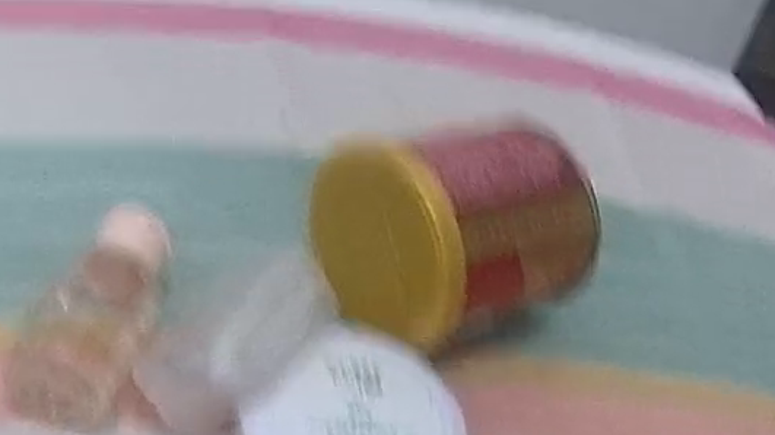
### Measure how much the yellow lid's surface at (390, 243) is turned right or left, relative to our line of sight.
49 deg left

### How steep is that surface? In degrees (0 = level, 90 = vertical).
87 deg

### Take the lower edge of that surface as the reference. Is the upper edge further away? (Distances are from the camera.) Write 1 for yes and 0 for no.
0

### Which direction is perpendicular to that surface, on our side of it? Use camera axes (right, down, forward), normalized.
x=-0.73, y=0.20, z=-0.65

